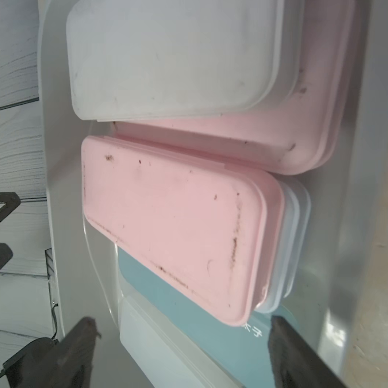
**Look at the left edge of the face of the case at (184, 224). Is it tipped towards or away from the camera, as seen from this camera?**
Away from the camera

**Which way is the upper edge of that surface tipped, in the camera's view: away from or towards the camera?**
Towards the camera

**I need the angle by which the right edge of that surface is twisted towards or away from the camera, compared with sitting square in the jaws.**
Towards the camera by 43 degrees

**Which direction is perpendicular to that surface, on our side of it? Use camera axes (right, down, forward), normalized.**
x=-0.65, y=0.16, z=-0.74

